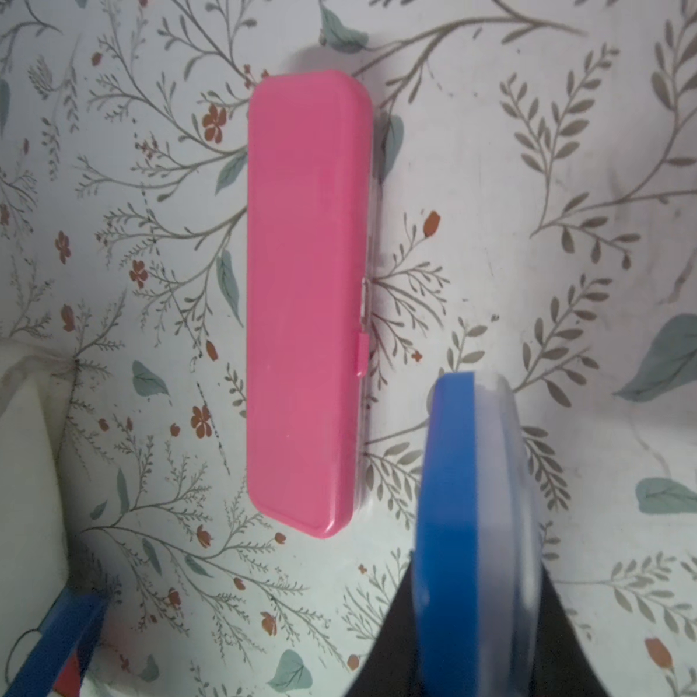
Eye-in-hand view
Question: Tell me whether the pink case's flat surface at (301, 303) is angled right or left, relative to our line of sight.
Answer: Left.

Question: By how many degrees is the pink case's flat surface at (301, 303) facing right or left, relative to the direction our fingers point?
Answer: 22° left.

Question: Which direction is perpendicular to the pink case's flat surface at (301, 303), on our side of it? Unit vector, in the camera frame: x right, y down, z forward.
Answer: [-0.63, 0.12, -0.76]

